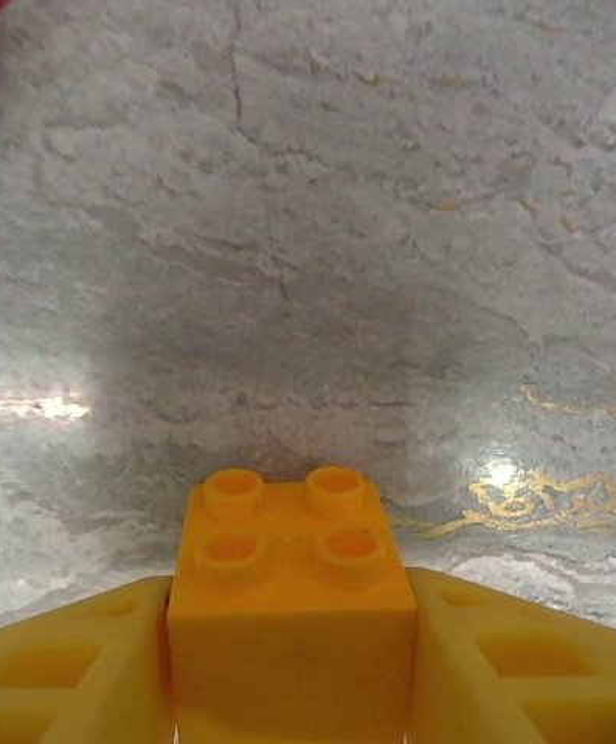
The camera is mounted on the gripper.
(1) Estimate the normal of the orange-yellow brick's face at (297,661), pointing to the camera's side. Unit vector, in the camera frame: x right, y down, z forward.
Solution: x=0.10, y=0.33, z=-0.94
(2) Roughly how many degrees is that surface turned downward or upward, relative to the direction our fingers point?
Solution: 6° up
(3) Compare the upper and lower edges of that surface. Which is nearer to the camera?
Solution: Upper
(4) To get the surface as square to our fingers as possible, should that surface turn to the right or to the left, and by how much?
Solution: Turn it 3° left
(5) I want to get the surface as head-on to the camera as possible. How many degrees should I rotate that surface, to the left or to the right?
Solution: Turn it 6° left
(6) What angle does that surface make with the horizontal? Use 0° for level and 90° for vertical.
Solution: 1°
